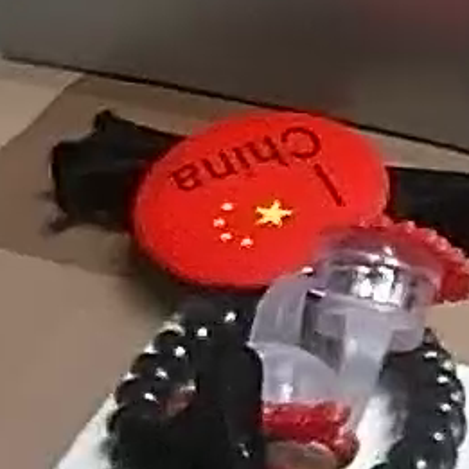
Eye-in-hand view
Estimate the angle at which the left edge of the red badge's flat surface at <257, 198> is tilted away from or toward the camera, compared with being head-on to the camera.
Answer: Away from the camera by 11°
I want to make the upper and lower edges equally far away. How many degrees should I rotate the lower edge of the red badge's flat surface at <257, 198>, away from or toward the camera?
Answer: Turn it away from the camera by 47°
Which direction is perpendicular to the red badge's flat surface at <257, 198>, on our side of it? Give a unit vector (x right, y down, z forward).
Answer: (-0.15, -0.70, -0.69)
